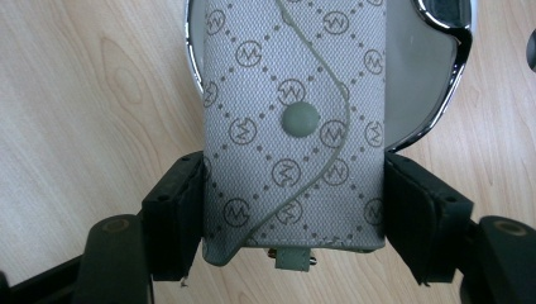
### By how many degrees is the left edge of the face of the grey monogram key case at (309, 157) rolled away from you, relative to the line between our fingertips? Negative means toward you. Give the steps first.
Normal (right, down, forward): (0.06, 0.00, -1.00)
Line between the fingertips: (1.00, 0.01, 0.01)
Result: -3

